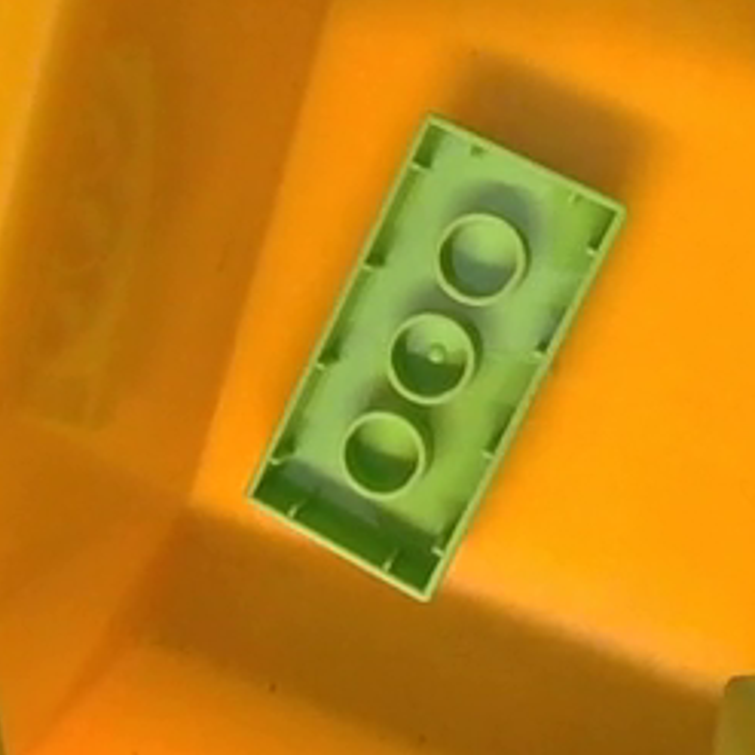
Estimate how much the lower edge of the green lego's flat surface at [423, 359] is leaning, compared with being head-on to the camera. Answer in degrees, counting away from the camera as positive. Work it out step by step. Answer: Normal (right, down, forward): x=-0.17, y=0.13, z=-0.98
Result: 6
